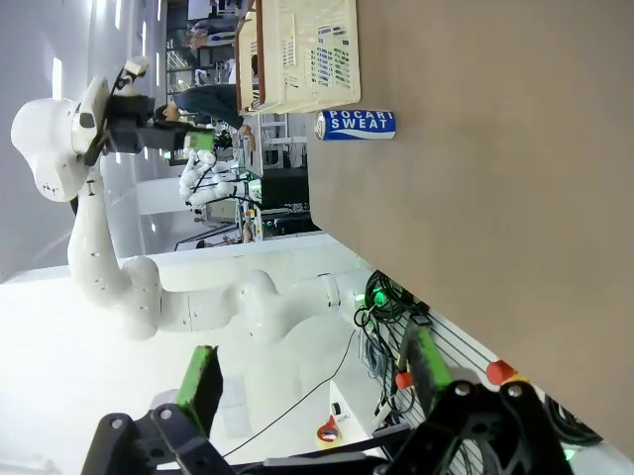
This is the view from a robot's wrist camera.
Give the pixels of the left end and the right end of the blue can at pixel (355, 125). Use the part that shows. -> (315, 124) and (395, 126)
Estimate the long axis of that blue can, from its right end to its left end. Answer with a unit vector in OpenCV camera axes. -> [-0.95, 0.10, -0.31]
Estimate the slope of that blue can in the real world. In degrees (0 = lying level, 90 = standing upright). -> 88 degrees
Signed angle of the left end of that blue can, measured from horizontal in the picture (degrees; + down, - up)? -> -1
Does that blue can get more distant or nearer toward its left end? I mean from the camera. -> Nearer
